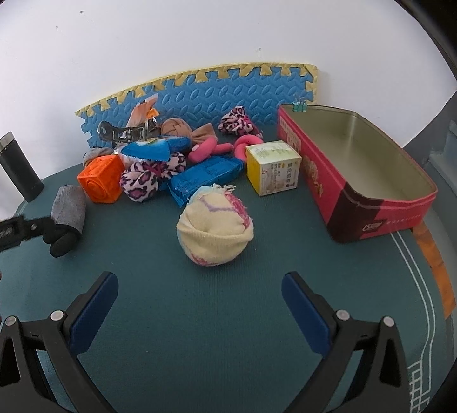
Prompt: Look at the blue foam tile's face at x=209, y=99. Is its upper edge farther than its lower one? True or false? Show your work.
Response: Normal (right, down, forward): (0.08, 0.64, -0.76)
Result: False

